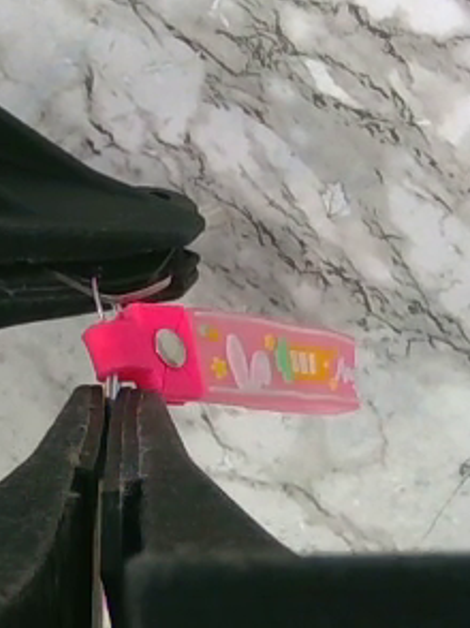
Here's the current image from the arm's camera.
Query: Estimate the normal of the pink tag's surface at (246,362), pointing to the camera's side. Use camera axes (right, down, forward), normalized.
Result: (0.81, -0.03, -0.59)
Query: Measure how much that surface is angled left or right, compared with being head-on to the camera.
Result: Right by 55°
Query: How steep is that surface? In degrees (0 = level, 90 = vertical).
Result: 66°
